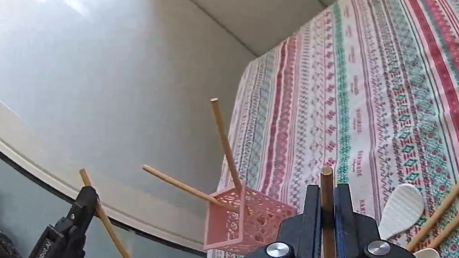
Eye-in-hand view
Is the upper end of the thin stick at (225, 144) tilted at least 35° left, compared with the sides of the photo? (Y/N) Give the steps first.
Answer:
Ends: upper (213, 98); lower (239, 190)
Result: N
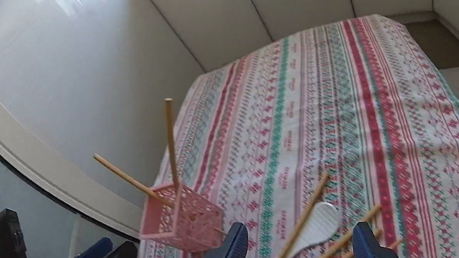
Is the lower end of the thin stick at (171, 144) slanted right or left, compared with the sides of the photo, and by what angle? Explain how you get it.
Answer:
Ends: lower (177, 190); upper (167, 98)
Result: 6° right
